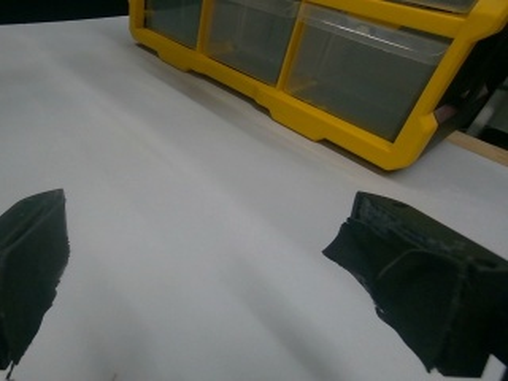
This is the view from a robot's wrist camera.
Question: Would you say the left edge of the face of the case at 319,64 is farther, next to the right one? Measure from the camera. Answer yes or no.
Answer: yes

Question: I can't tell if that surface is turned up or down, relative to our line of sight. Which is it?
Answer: down

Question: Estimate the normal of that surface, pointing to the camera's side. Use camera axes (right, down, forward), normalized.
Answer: [-0.66, 0.37, -0.65]

